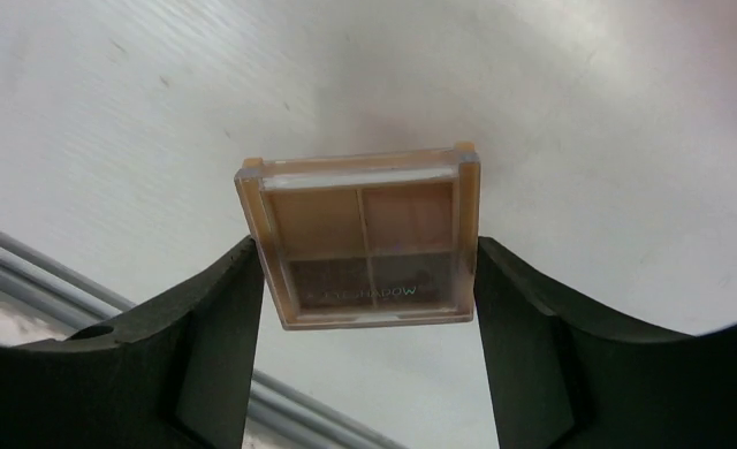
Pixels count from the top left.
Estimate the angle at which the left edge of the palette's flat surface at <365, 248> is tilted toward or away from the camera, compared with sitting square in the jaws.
0°
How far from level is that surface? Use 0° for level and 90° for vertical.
10°
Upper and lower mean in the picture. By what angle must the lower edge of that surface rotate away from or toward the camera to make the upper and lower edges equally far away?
Turn it 39° toward the camera
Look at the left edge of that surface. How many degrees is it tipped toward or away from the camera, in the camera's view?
1° away from the camera
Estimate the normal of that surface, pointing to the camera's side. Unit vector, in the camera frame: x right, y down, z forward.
[-0.01, 0.59, -0.81]
